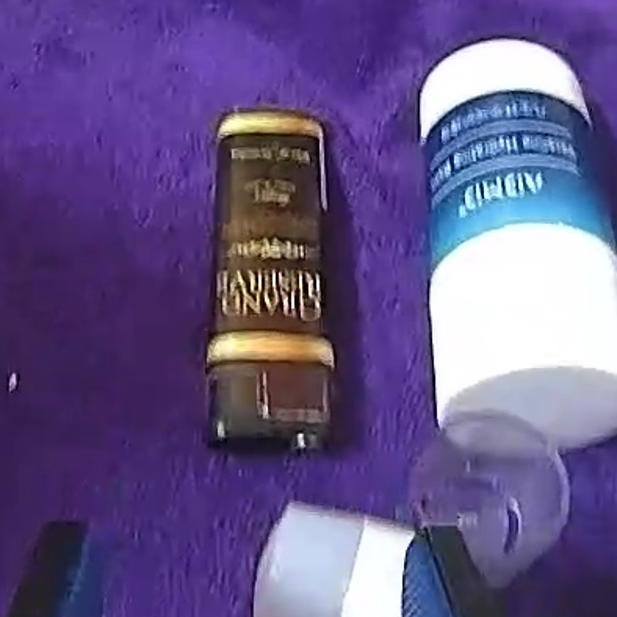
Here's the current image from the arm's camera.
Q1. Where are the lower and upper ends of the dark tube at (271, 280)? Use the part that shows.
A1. (271, 450) and (270, 110)

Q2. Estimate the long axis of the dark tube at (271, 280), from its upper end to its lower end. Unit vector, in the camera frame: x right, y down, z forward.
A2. (0.02, 0.84, -0.54)

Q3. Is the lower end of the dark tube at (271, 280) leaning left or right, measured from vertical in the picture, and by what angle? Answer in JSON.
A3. {"direction": "none", "degrees": 0}

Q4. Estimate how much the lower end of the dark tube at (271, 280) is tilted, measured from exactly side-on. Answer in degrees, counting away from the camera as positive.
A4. -36

